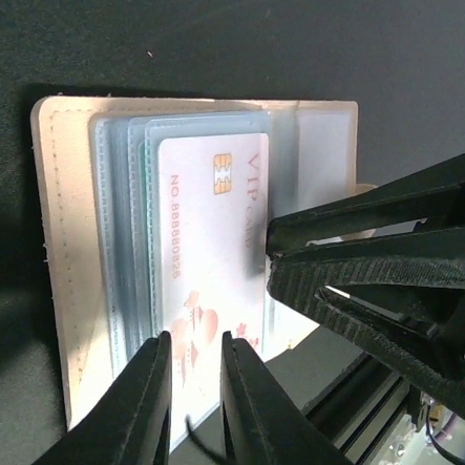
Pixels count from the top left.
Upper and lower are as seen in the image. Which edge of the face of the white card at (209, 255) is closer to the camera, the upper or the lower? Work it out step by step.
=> Normal (right, down, forward): [0.80, 0.18, -0.58]
Result: The upper edge
